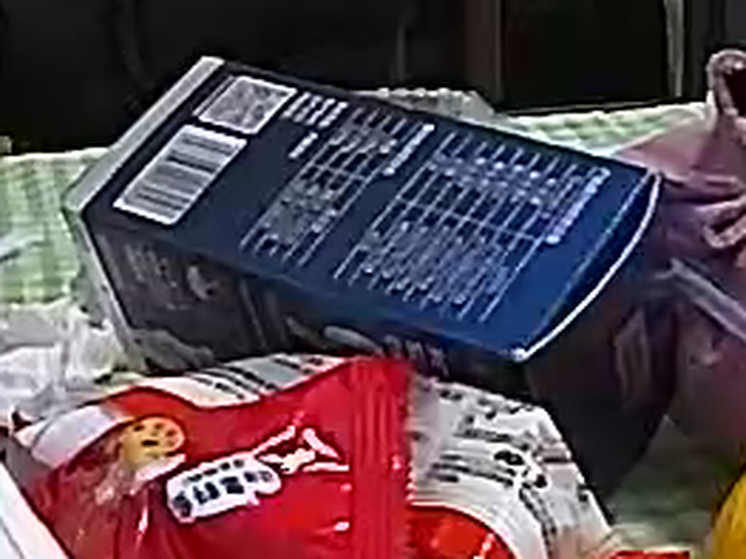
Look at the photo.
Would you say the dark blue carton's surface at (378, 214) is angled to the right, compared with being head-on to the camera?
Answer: Nope
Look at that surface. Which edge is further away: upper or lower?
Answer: Upper
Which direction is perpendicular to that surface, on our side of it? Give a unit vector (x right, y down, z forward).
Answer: (-0.23, -0.68, -0.70)
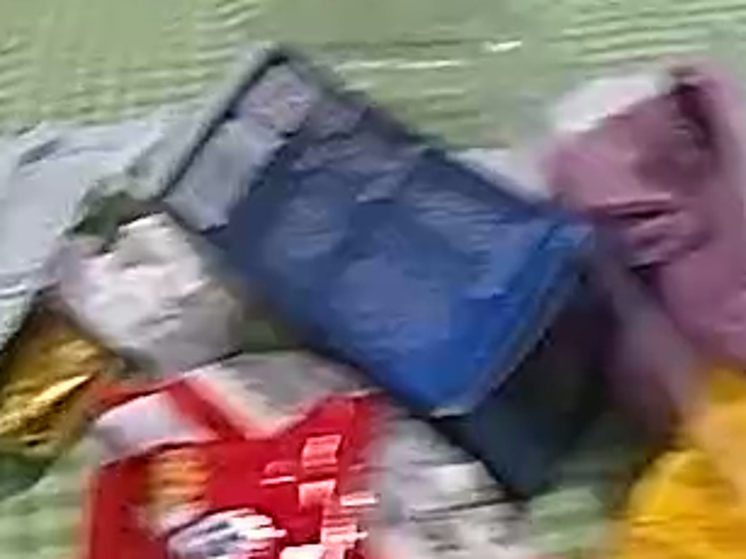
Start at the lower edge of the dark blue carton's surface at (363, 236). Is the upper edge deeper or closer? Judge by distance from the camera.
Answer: Deeper
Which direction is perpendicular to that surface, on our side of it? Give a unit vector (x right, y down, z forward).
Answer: (-0.37, -0.45, -0.81)
